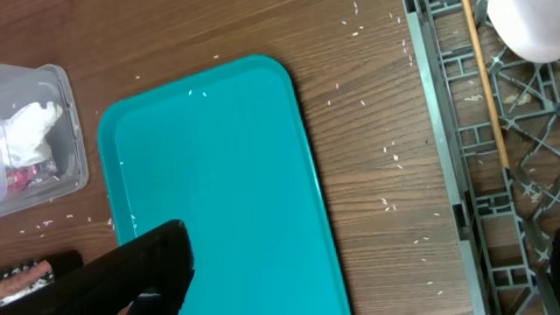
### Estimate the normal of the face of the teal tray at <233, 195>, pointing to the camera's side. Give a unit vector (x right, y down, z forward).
(-0.48, 0.12, -0.87)

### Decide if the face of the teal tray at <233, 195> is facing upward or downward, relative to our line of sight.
downward

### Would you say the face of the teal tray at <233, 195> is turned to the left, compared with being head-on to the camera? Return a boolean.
true

